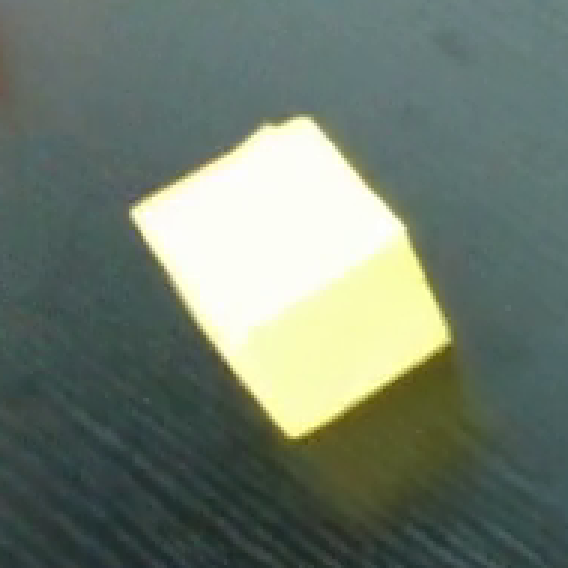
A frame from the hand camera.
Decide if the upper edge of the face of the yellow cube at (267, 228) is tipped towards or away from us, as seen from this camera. away
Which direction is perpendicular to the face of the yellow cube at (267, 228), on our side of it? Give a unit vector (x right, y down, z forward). (-0.28, -0.55, -0.79)
